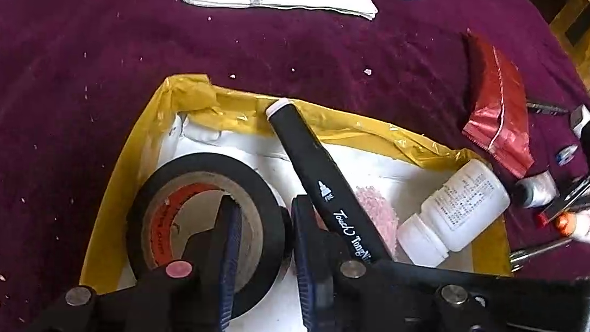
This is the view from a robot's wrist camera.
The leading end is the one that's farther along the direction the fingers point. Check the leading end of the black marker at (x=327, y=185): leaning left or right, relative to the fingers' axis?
left

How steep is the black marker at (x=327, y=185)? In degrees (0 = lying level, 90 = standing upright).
10°

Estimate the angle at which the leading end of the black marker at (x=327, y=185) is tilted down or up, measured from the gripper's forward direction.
up by 36°

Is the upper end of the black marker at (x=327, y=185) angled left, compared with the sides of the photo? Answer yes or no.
yes

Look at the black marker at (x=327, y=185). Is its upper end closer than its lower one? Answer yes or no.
no

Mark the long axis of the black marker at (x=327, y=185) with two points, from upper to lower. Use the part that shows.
(x=275, y=103) and (x=377, y=268)

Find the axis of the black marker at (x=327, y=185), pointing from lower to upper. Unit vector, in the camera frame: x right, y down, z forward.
(-0.45, -0.78, 0.43)

